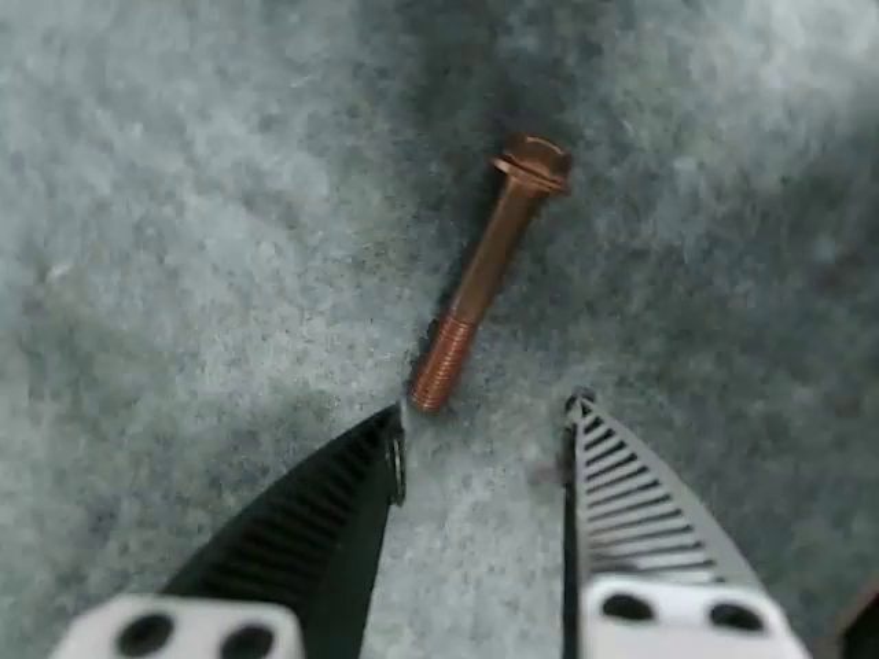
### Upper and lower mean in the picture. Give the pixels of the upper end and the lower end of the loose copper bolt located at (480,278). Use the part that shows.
(545,140) and (419,409)

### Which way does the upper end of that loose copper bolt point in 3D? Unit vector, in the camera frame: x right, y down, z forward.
x=0.39, y=-0.85, z=-0.37

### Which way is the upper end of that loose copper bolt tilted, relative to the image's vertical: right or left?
Right.

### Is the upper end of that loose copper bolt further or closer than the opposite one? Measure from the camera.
Closer.

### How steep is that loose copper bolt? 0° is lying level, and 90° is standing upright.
3 deg.

